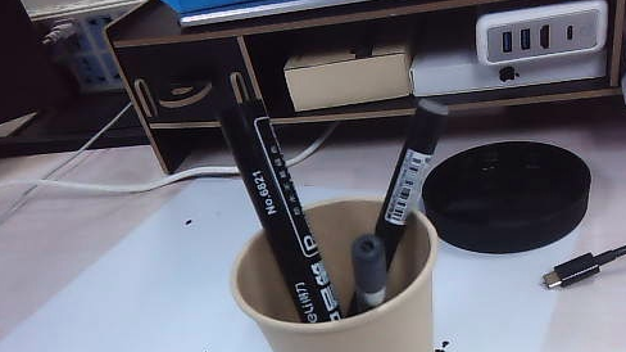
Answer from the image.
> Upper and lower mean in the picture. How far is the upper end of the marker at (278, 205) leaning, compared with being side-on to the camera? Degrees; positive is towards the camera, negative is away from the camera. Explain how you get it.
Ends: upper (226, 75); lower (324, 324)
Axis, lower to upper (right, down, forward): (-0.35, -0.93, 0.03)
Result: 0
